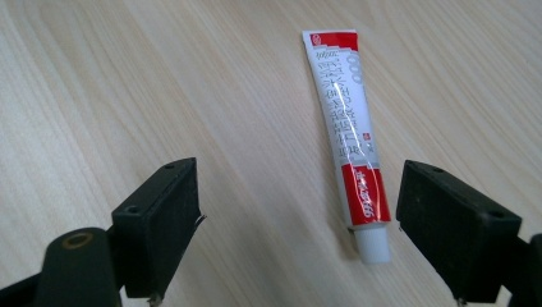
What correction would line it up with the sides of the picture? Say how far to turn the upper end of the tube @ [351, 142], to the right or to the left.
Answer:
Turn it to the right by 13 degrees.
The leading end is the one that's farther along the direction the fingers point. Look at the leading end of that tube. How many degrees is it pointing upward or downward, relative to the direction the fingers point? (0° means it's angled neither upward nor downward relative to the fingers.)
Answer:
Upward by 54 degrees.
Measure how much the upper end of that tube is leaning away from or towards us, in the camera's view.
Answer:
Away from us by 20 degrees.
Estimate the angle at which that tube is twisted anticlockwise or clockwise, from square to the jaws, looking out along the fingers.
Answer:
Anticlockwise by 9 degrees.
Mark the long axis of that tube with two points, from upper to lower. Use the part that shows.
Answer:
[324, 24] and [378, 262]
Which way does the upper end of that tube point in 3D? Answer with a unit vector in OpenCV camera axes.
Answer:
(-0.12, -0.94, 0.31)
